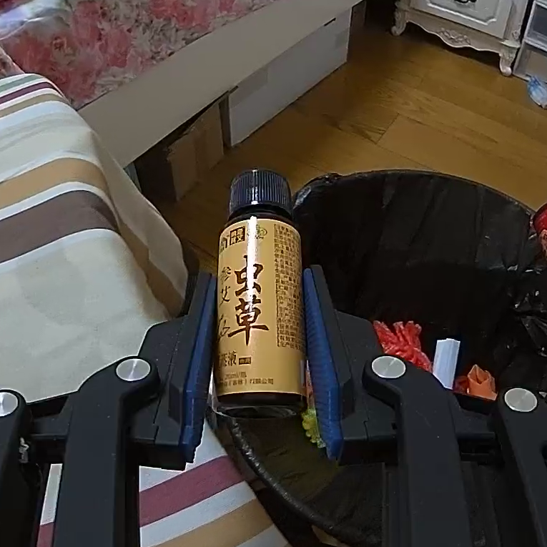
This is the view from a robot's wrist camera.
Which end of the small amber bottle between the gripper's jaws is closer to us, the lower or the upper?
the lower end
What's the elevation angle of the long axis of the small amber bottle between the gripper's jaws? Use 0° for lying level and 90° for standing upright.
6°
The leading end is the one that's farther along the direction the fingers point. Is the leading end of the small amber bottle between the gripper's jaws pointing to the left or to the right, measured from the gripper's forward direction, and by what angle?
0°
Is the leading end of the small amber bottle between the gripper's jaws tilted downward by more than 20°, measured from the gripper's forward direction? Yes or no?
no
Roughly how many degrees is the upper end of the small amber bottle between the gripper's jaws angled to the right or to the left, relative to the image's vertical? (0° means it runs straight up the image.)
0°
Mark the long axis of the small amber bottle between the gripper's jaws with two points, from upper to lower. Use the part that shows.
(259,169) and (260,416)
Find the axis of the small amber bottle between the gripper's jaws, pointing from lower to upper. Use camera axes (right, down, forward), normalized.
[-0.02, -0.89, 0.46]
